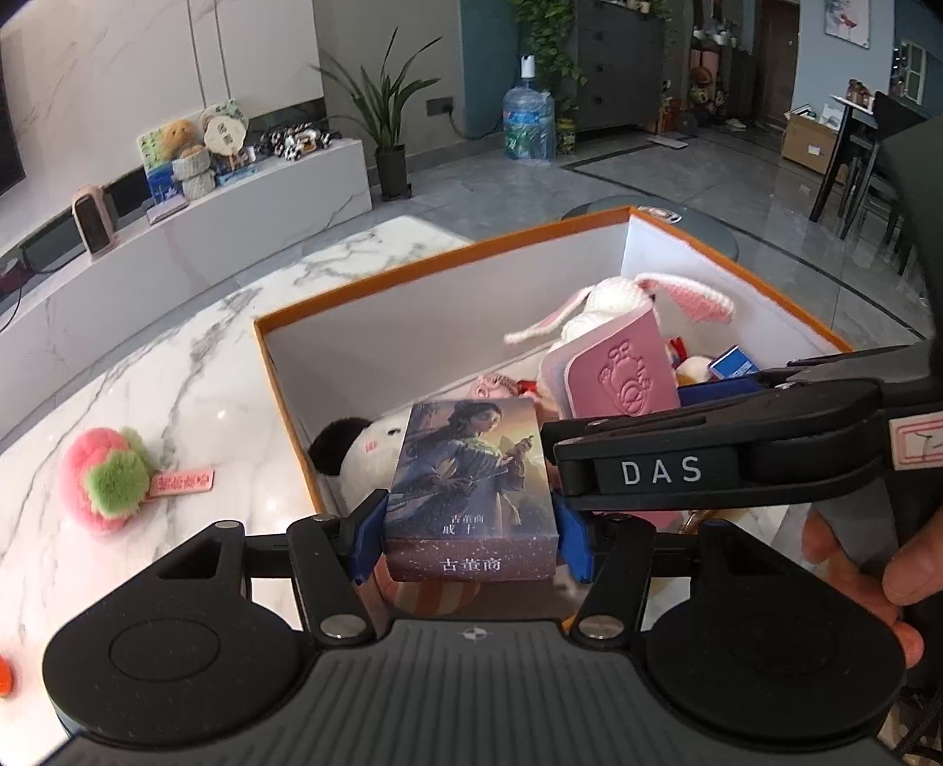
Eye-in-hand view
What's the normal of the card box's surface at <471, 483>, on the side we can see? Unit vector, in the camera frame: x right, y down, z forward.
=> x=-0.08, y=-0.87, z=-0.49
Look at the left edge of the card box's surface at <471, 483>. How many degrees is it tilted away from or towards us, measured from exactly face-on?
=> away by 7 deg
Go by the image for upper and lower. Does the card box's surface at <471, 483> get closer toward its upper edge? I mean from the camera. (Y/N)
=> N
